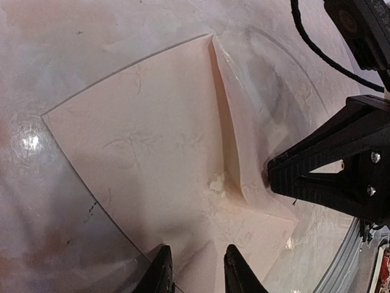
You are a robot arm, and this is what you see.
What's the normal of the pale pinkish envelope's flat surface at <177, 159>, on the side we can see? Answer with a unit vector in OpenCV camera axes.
[0.55, -0.13, -0.82]
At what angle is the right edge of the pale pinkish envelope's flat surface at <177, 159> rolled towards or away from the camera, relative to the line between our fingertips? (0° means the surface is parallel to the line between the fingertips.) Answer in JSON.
{"direction": "away", "degrees": 34}
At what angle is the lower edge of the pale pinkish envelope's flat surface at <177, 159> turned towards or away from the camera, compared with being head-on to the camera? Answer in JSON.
{"direction": "towards", "degrees": 5}
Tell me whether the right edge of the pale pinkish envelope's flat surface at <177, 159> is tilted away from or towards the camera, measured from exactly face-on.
away
